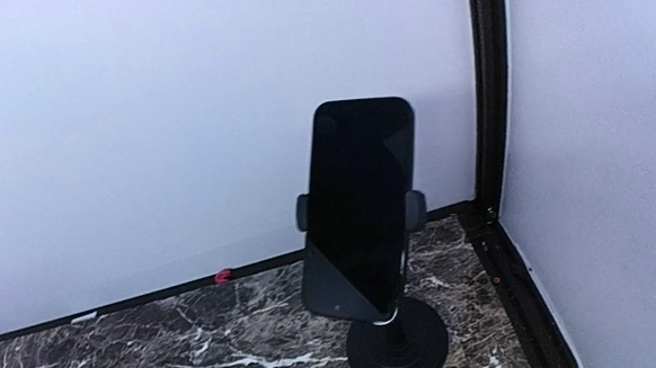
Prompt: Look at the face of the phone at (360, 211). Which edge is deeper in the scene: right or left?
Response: left

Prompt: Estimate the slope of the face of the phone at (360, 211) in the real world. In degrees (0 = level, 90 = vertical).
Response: 44 deg

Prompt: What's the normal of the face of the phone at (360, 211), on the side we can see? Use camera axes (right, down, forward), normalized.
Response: x=-0.38, y=-0.09, z=-0.92

